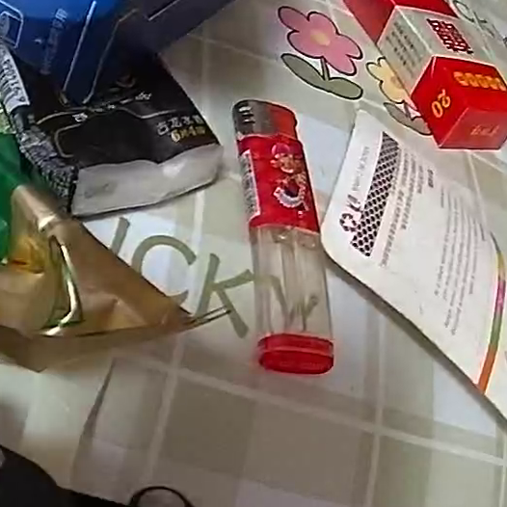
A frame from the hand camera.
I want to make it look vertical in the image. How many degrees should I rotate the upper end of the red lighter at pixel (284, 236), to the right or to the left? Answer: turn it right by 7°
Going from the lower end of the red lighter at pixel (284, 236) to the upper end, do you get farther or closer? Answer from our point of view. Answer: farther
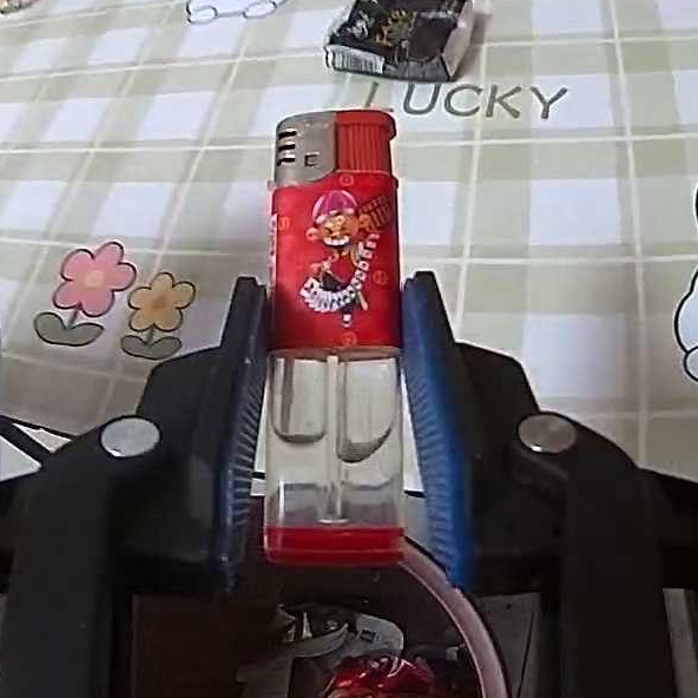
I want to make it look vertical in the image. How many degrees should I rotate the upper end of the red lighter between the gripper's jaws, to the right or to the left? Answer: turn it left by 1°
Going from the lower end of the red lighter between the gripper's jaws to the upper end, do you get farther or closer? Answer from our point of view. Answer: farther
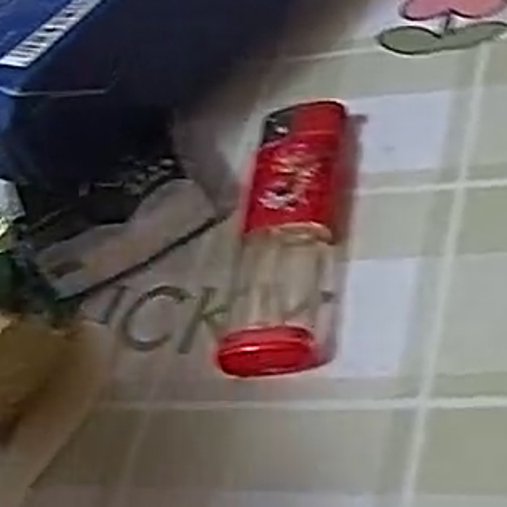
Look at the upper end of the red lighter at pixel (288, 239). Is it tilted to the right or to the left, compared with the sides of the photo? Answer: right
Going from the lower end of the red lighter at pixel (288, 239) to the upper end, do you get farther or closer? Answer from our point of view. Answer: farther
